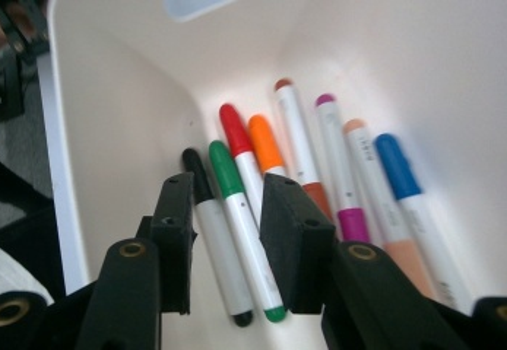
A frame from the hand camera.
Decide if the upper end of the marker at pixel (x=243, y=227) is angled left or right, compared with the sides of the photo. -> left
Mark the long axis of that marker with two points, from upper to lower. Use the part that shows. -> (x=214, y=141) and (x=275, y=322)
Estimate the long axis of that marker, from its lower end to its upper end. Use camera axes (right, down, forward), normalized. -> [-0.33, -0.93, 0.14]
